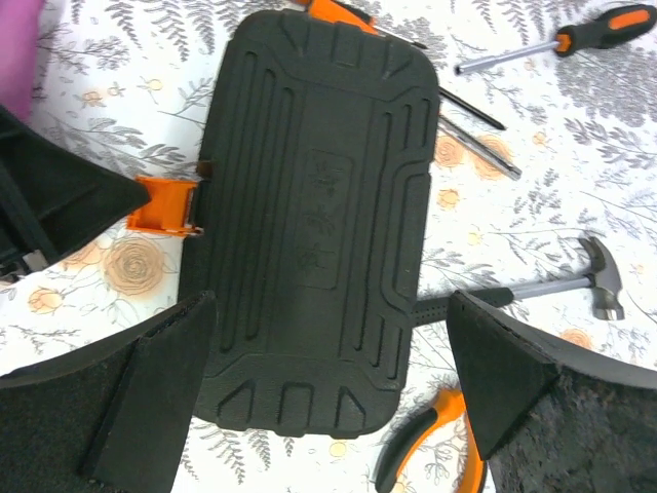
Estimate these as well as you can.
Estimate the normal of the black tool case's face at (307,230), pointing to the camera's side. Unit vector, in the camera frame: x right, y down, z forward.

(0.21, -0.07, -0.97)

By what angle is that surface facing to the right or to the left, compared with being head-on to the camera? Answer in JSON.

{"direction": "right", "degrees": 9}

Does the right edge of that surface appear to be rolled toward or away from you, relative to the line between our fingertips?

Away

